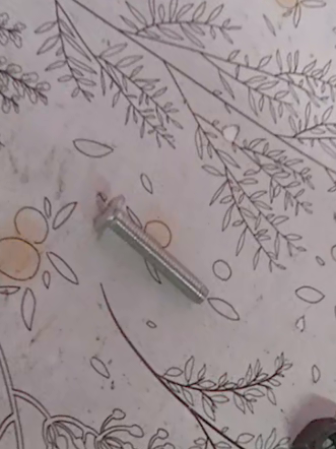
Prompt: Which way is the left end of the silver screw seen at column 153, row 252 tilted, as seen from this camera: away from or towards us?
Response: towards

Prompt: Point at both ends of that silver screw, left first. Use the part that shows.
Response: column 98, row 202 and column 205, row 300

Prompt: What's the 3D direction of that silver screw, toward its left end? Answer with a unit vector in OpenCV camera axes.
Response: (-0.74, -0.65, -0.18)

